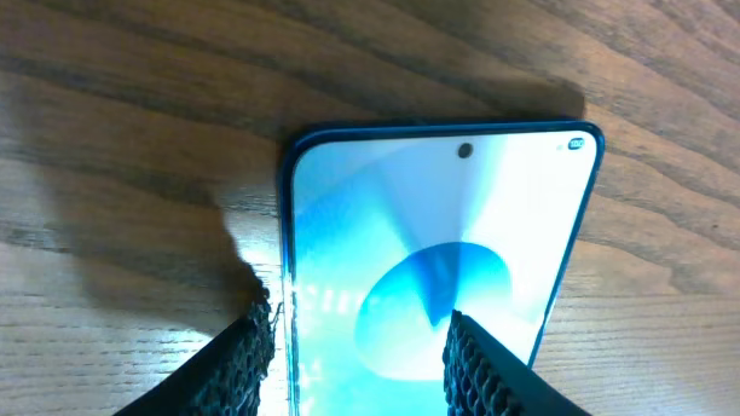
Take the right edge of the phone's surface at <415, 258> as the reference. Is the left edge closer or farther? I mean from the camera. Closer.
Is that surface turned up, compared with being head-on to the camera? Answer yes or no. No.
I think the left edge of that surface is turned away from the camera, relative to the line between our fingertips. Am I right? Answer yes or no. No.
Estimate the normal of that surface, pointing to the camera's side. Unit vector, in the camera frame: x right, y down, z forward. [0.28, 0.45, -0.85]
